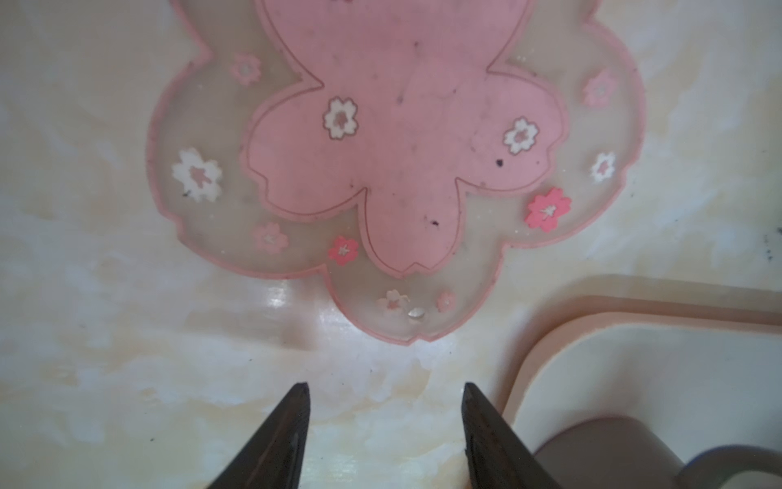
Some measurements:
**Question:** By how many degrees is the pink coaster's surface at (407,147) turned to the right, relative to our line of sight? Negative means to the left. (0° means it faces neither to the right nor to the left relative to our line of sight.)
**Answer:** 10

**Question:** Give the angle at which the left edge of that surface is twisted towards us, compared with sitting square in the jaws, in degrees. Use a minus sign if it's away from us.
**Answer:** 5

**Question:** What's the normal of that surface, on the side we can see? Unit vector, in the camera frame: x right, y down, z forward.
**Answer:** (0.11, 0.36, -0.92)

